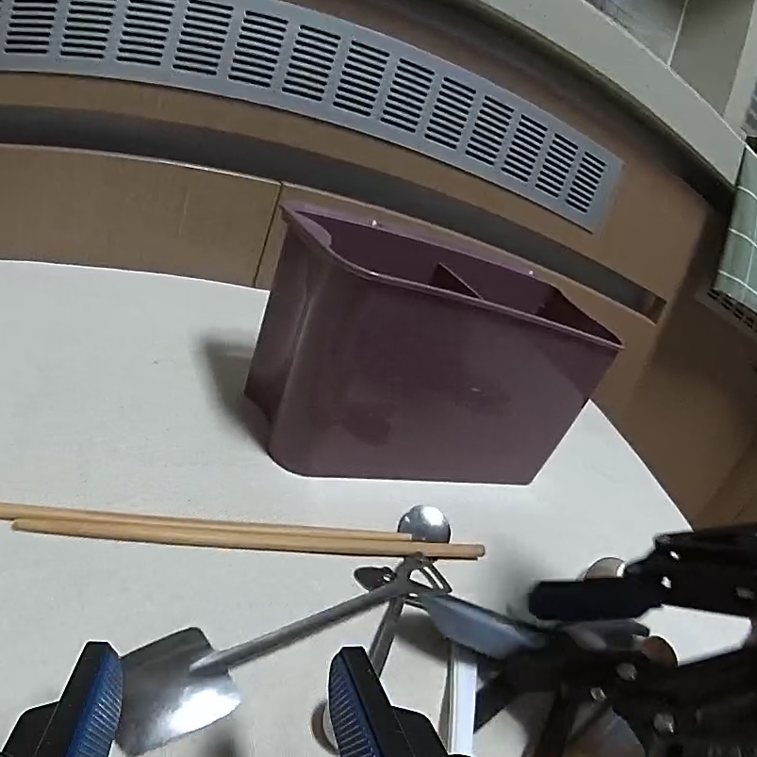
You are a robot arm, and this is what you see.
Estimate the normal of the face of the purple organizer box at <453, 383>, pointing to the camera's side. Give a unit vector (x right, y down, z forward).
[0.39, 0.57, -0.73]
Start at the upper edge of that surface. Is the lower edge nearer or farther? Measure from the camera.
farther
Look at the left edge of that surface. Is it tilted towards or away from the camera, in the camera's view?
towards the camera
